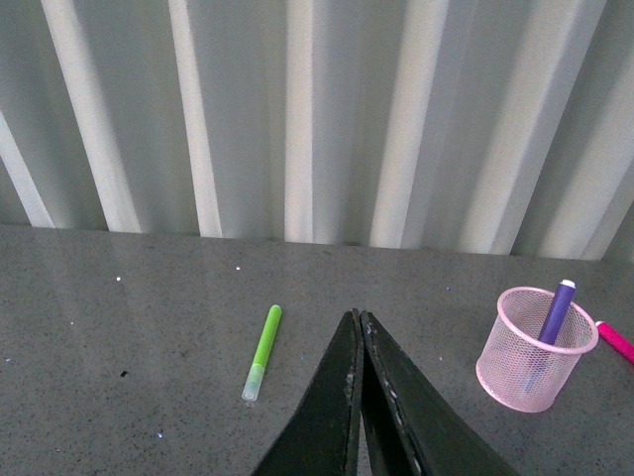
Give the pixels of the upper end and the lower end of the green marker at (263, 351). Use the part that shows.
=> (277, 305) and (248, 400)
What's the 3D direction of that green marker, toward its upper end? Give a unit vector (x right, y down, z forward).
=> (0.12, -0.52, 0.85)
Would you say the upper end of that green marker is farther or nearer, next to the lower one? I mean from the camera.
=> Farther.
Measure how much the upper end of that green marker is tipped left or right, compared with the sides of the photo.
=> Right by 17°.
